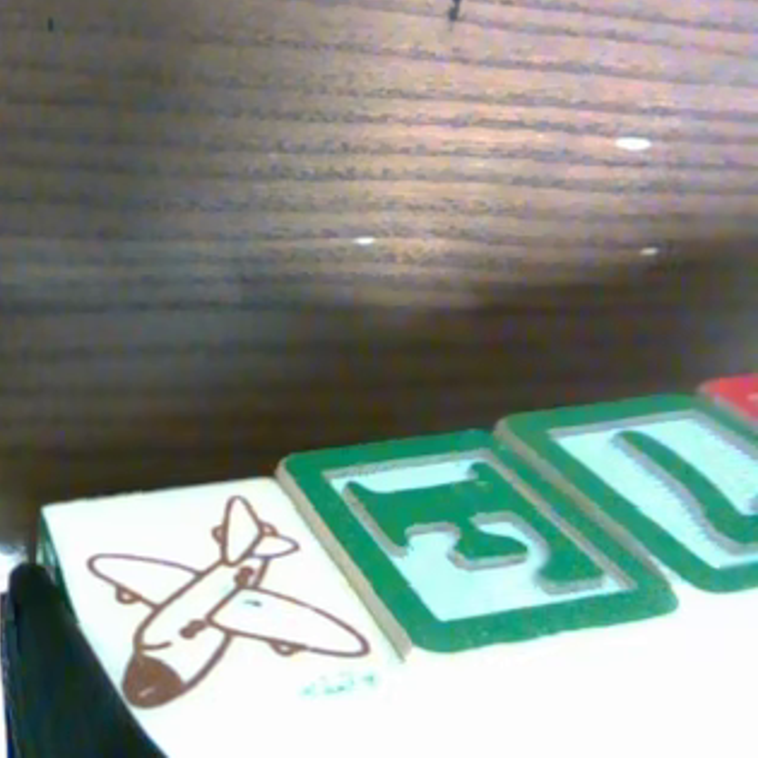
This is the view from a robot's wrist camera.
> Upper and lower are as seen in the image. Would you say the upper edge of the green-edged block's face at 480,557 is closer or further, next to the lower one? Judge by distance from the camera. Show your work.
Normal (right, down, forward): (0.29, -0.73, -0.62)
Result: further
